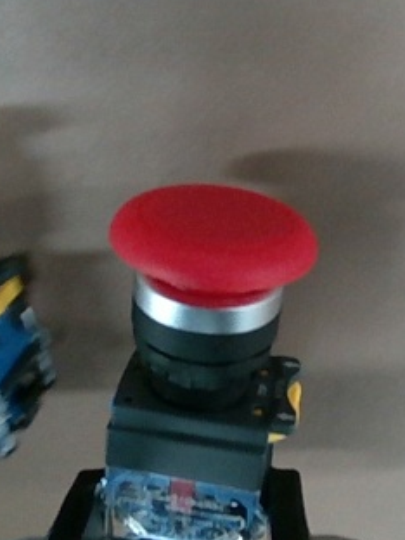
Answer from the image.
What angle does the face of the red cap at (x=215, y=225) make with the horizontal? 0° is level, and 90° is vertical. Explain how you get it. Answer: Normal (right, down, forward): x=0.04, y=-0.83, z=-0.56
Up: x=-0.20, y=0.44, z=-0.88
Result: 83 deg
